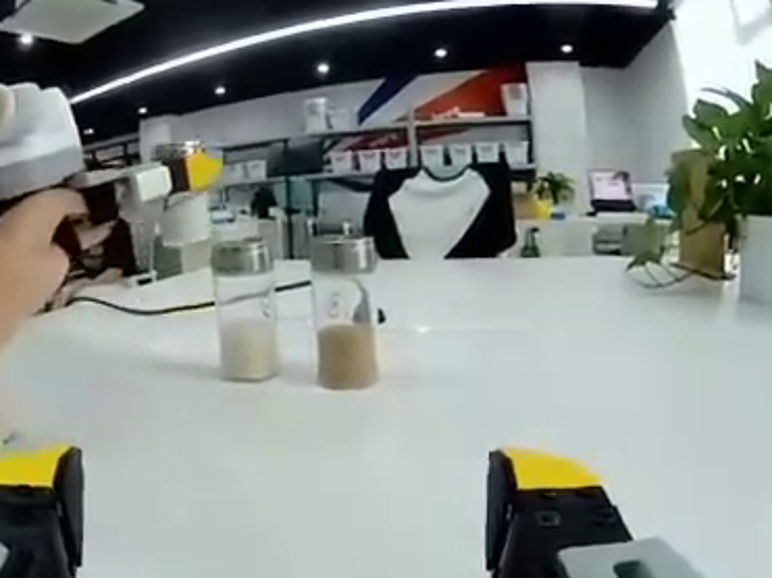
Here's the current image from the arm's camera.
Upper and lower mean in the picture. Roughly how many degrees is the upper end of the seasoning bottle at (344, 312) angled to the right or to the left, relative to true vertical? 5 degrees left
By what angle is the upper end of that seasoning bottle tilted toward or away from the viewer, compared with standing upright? 1 degree away
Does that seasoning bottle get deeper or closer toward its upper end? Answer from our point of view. closer
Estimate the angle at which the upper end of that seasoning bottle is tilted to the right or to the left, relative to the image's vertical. 7 degrees left
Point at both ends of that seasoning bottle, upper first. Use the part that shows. (333, 236) and (353, 389)
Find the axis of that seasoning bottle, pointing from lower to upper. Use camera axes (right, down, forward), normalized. (-0.12, -0.97, -0.19)
